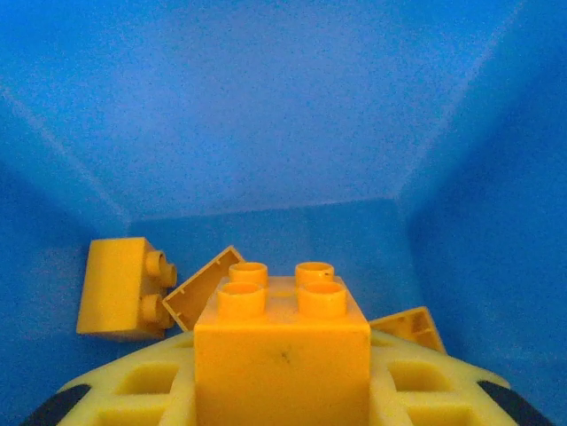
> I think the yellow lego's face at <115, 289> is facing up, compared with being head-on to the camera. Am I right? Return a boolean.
true
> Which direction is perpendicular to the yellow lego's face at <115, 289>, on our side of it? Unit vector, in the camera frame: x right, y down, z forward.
[0.01, -0.42, -0.91]
